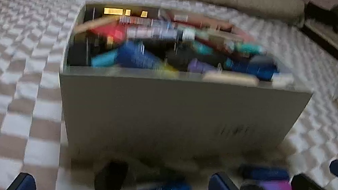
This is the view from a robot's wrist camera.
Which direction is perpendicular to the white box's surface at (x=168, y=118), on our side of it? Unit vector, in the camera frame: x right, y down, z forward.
x=0.24, y=0.61, z=-0.76
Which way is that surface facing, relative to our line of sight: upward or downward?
Downward.
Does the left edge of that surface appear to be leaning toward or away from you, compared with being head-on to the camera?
Toward me.
